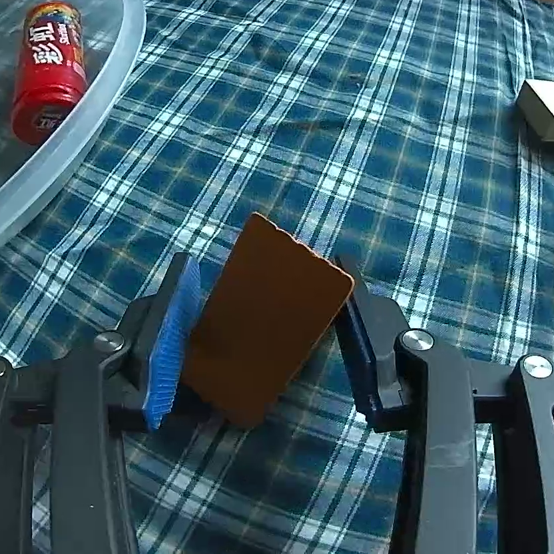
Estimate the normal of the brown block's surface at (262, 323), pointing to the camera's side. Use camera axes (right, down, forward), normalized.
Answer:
(-0.35, 0.19, -0.92)
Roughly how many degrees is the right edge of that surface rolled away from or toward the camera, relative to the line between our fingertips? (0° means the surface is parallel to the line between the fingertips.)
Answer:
Toward by 22 deg.
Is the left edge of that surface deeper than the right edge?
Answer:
Yep.
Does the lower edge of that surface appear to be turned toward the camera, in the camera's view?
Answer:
Nope.
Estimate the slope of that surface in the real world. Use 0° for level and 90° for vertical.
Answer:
38 deg.
